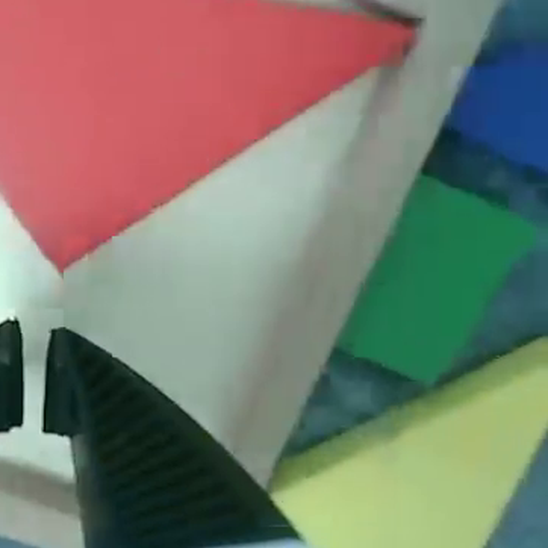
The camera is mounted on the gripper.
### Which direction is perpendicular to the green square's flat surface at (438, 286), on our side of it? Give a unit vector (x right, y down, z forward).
(0.24, 0.34, -0.91)

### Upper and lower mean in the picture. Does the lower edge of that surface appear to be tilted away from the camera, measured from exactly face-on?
yep

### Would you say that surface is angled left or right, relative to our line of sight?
right

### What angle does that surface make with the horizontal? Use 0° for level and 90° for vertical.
1°

